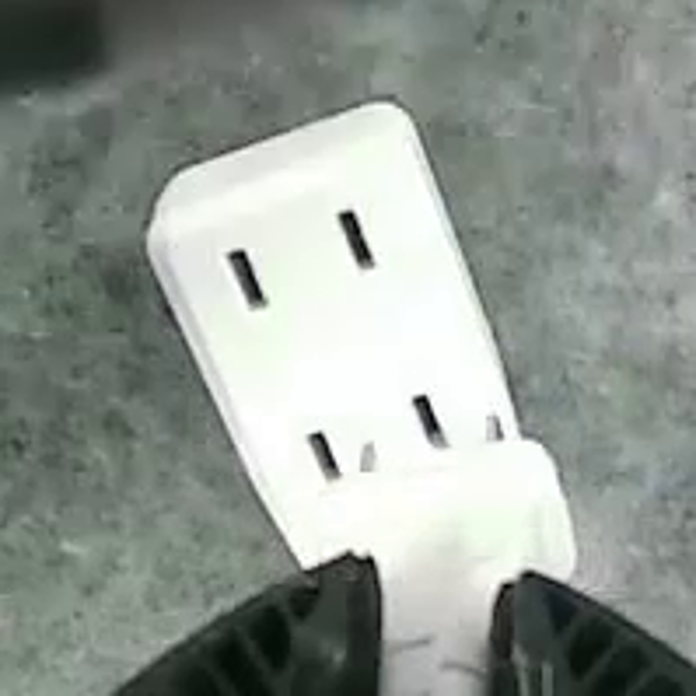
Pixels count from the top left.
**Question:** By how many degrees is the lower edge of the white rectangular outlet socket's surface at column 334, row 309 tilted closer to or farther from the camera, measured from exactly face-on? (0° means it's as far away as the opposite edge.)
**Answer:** closer to the camera by 1 deg

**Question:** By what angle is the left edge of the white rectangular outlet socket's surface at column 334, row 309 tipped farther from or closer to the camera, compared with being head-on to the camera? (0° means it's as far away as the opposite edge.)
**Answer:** farther from the camera by 21 deg

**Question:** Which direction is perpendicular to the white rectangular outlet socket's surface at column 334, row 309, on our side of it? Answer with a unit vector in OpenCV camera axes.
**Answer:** x=-0.35, y=0.00, z=-0.94

